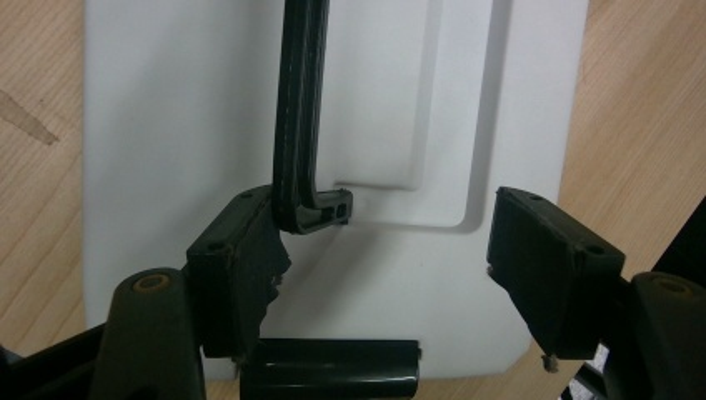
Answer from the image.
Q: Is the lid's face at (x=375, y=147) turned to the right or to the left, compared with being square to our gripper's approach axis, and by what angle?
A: Right by 6 degrees.
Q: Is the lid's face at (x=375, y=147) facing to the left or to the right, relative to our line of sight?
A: Right.
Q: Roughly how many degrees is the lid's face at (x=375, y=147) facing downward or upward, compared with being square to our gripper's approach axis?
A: Up by 12 degrees.
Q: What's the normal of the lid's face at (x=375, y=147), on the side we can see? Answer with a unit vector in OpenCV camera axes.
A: x=0.11, y=0.10, z=-0.99
